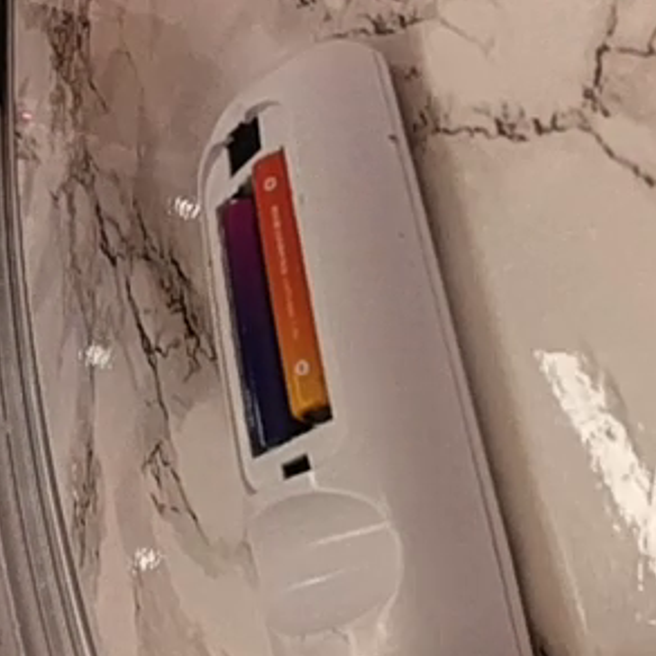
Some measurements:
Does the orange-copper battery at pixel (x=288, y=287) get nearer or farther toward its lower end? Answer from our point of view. nearer
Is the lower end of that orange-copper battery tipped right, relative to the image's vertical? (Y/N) Y
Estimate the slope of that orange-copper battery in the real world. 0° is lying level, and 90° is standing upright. 1°
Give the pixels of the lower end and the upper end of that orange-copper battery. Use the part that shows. (x=312, y=420) and (x=266, y=153)
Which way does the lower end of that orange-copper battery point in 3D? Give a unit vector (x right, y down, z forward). [0.18, 0.93, -0.32]
